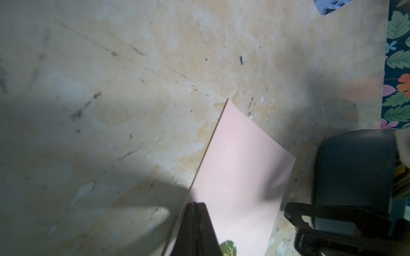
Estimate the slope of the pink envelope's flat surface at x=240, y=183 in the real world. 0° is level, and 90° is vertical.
0 deg
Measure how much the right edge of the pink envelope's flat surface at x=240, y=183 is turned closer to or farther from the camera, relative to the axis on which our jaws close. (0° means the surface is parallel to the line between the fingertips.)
31 deg farther from the camera
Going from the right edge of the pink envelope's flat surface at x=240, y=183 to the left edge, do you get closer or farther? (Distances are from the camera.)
closer
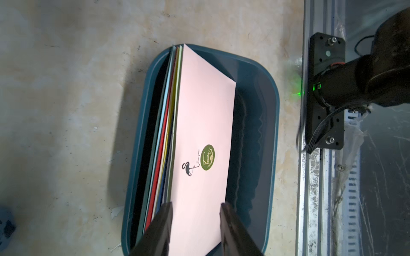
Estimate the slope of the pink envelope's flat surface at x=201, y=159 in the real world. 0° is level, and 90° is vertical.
34 deg
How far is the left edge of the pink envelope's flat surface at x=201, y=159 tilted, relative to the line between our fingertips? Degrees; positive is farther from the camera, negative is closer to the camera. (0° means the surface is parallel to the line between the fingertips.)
-43
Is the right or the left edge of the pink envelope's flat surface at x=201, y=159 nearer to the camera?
the left edge
